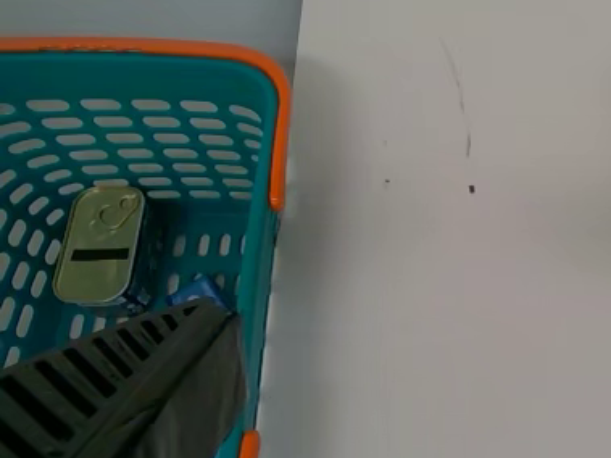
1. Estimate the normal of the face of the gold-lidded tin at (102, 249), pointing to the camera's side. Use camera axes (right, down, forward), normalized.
[-0.23, -0.43, -0.88]
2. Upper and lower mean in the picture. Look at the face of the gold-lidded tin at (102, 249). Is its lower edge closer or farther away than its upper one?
closer
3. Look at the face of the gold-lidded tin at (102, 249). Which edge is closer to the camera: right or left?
the right edge
